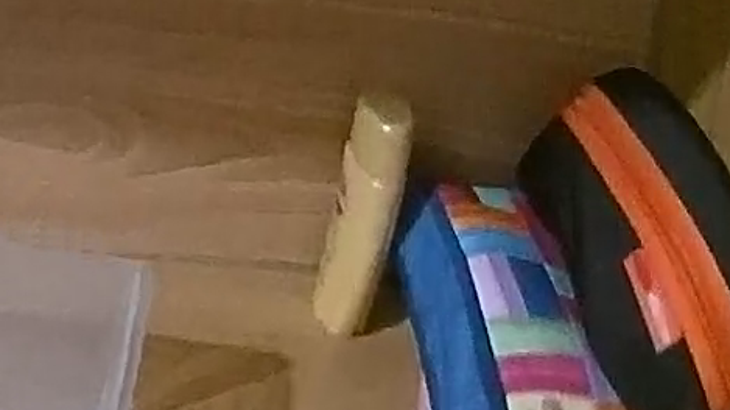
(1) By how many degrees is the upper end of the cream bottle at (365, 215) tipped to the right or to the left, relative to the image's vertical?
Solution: to the right by 14 deg
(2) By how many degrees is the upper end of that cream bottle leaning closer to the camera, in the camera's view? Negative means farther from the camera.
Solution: 31
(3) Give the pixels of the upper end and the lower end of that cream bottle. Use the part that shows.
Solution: (391, 94) and (332, 333)
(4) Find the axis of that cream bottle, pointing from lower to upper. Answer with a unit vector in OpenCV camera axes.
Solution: (0.21, -0.84, -0.49)
